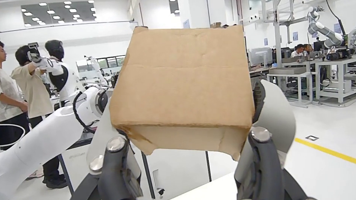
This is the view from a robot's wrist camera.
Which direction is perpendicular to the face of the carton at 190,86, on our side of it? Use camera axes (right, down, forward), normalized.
[-0.14, -0.46, -0.88]

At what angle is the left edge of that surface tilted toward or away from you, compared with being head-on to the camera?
5° away

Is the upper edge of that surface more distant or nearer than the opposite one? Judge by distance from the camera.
More distant

